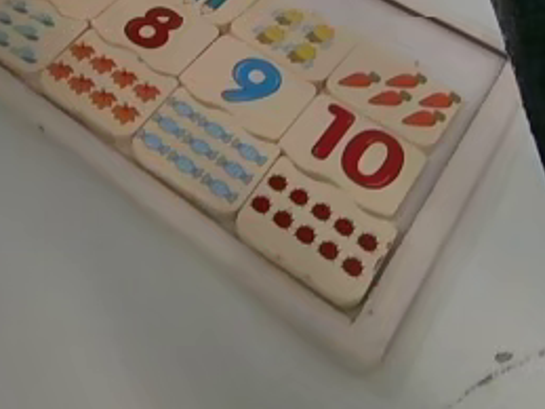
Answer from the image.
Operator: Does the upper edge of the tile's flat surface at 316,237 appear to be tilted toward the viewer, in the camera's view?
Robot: no
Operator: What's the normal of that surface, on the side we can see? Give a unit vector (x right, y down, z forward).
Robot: (0.18, -0.52, -0.83)
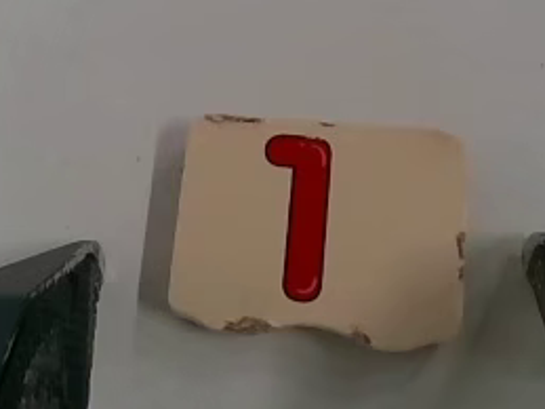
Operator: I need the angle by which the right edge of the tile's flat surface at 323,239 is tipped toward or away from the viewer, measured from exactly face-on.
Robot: away from the viewer by 5 deg
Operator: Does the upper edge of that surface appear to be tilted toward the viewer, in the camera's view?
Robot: no
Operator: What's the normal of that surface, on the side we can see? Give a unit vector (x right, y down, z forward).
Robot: (0.03, -0.24, -0.97)
